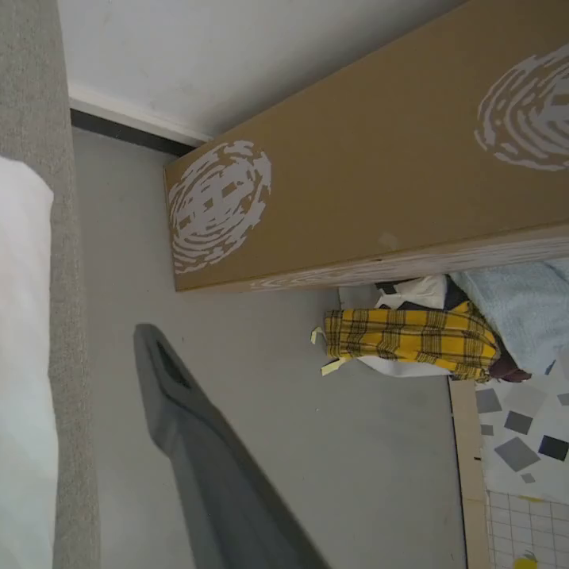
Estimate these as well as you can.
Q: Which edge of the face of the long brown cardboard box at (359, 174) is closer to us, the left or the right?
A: the right edge
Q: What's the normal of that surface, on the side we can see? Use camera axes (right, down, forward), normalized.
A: [-0.42, -0.05, -0.91]
